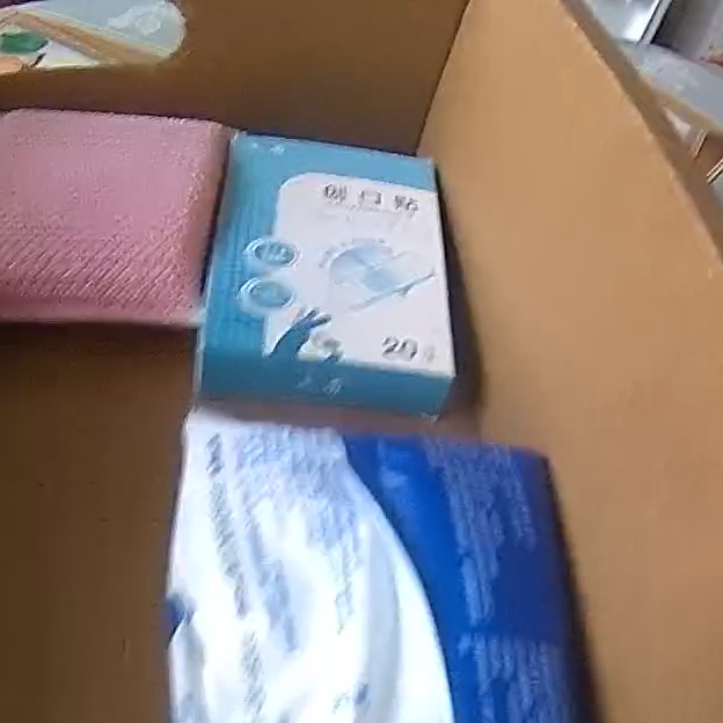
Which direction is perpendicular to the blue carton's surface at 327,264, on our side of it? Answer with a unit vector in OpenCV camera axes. (0.18, -0.66, -0.73)
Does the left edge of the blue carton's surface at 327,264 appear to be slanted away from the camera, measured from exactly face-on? no
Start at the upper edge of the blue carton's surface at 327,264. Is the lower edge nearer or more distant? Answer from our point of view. nearer
